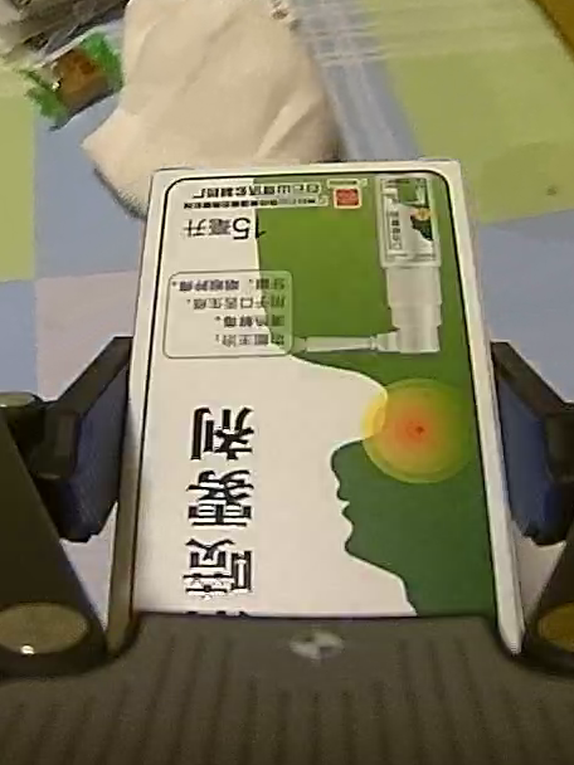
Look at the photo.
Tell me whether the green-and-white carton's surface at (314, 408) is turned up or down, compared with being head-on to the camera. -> Up.
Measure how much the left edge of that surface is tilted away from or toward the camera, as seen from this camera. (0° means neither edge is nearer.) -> Away by 2 deg.
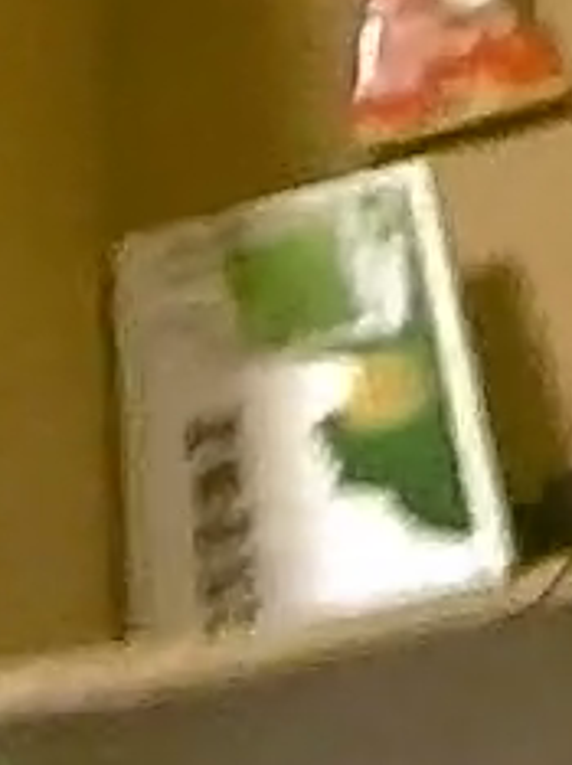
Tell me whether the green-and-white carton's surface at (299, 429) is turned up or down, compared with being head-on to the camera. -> Up.
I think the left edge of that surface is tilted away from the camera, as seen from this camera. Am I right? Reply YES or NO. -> YES
